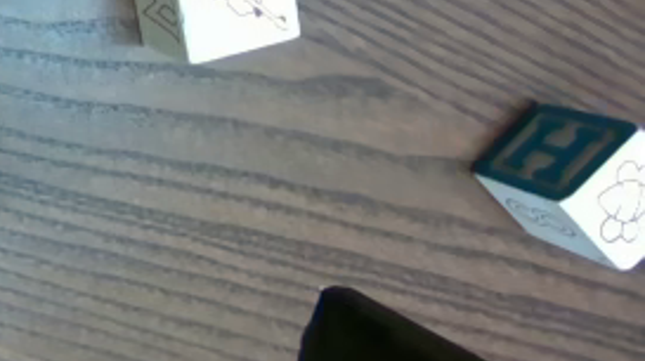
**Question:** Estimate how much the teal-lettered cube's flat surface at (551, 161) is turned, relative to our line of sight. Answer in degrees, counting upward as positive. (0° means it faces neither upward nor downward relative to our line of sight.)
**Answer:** 42

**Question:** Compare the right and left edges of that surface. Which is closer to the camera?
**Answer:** right

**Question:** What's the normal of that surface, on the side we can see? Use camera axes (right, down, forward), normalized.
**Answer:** (-0.47, -0.62, -0.63)

